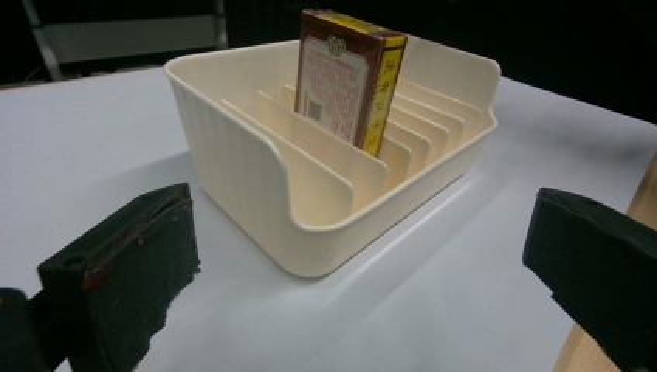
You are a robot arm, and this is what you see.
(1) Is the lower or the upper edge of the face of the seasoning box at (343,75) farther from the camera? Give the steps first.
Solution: Normal (right, down, forward): x=-0.69, y=0.34, z=-0.64
Result: Lower.
